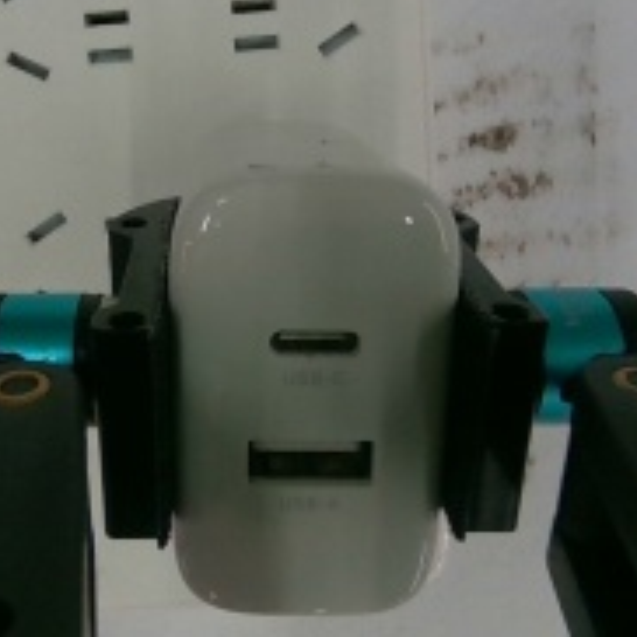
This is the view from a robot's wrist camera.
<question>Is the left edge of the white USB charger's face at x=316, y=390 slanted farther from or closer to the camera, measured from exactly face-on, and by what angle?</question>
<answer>8° closer</answer>
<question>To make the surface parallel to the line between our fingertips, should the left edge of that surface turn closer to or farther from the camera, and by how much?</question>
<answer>turn it 1° closer to the camera</answer>
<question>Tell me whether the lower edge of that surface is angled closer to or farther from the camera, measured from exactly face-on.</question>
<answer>farther</answer>
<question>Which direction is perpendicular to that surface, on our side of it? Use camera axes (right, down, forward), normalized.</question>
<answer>[0.13, 0.32, -0.94]</answer>
